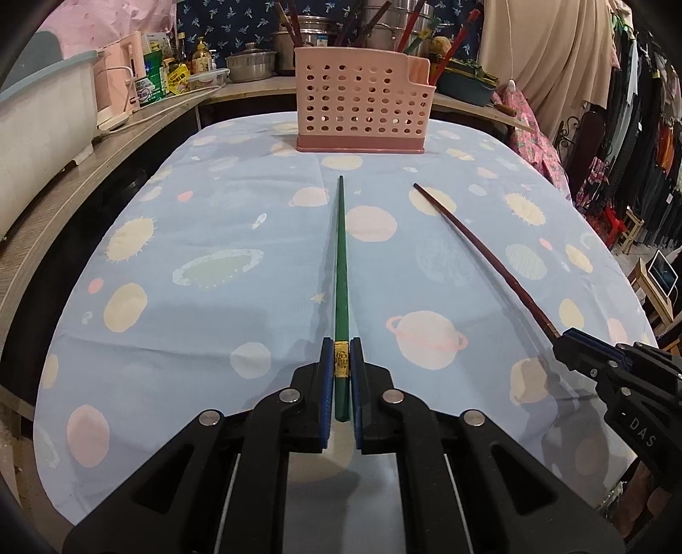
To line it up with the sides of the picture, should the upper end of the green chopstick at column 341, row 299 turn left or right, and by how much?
0 degrees
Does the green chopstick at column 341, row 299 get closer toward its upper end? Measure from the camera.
no
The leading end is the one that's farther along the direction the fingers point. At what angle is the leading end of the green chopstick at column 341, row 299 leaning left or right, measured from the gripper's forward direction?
0 degrees
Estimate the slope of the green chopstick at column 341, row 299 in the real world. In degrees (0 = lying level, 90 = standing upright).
7 degrees
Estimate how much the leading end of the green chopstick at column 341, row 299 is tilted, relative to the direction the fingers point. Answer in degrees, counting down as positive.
-28
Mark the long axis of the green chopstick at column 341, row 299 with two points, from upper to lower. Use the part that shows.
column 341, row 175 and column 342, row 421
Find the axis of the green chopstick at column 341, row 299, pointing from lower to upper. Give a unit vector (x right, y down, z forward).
(0.00, -0.69, 0.73)
